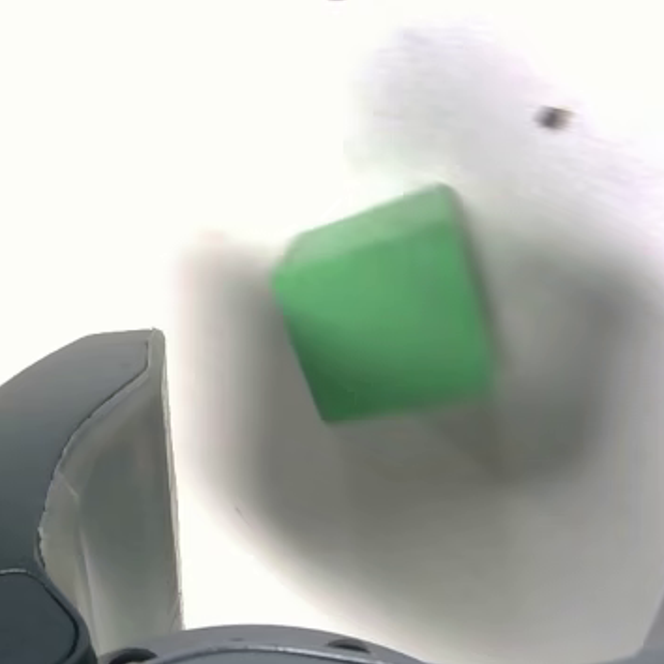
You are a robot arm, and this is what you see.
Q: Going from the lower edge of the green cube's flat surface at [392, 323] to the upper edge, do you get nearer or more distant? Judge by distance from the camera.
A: Nearer.
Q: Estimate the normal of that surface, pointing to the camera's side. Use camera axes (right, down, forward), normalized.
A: [-0.12, 0.35, -0.93]
